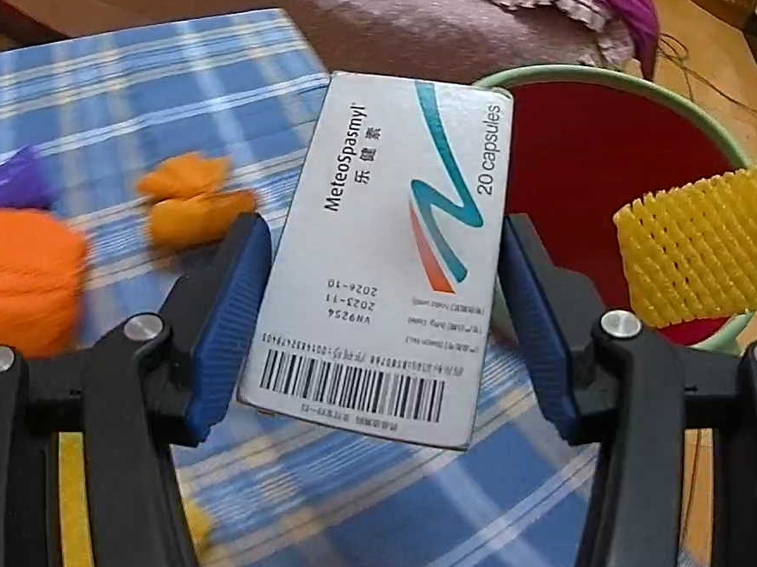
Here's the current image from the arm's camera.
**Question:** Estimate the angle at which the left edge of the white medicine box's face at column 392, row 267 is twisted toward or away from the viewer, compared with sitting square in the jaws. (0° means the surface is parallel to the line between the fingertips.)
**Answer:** 2° away

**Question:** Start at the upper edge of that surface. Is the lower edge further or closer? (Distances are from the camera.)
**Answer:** Closer

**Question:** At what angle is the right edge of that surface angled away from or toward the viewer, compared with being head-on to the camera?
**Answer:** 1° toward

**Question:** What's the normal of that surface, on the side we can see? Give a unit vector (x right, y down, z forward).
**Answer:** (-0.04, -0.30, -0.95)

